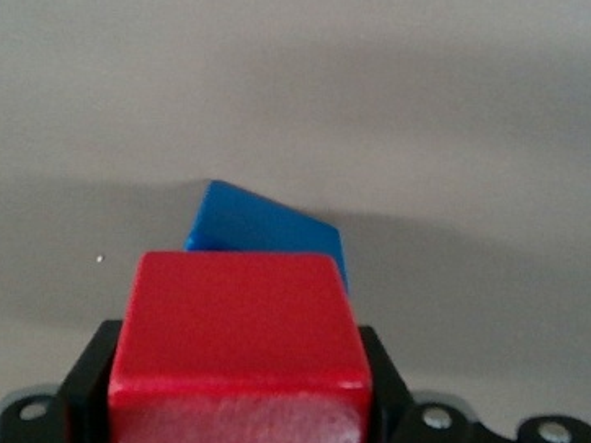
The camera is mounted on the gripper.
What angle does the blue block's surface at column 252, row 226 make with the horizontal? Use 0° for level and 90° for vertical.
80 degrees
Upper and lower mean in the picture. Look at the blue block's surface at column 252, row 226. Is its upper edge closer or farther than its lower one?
Farther
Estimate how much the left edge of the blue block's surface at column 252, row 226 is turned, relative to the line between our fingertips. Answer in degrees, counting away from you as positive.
-25
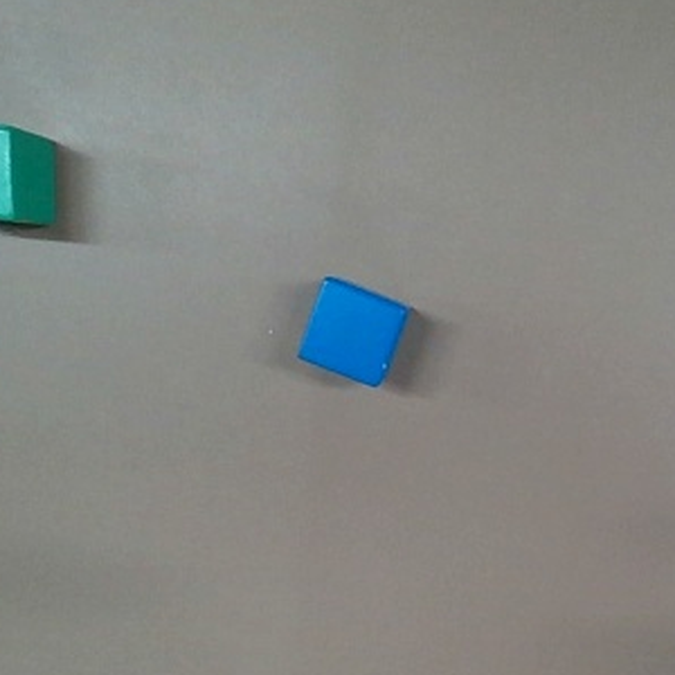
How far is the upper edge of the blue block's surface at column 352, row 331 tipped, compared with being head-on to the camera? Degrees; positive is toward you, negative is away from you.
0
